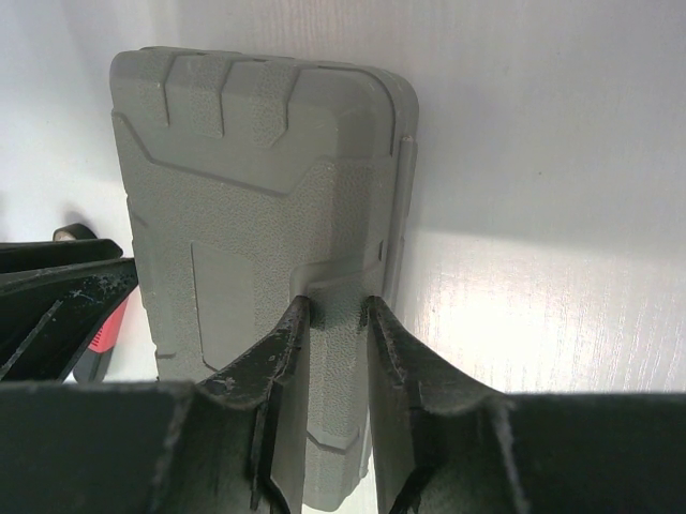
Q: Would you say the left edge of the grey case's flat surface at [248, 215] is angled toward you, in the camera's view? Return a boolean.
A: false
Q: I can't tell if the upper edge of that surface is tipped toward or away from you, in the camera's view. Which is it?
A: toward me
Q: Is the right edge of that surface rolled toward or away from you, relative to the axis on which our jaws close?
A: toward me
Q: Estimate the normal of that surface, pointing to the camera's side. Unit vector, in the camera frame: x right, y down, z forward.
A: (-0.48, 0.38, -0.79)
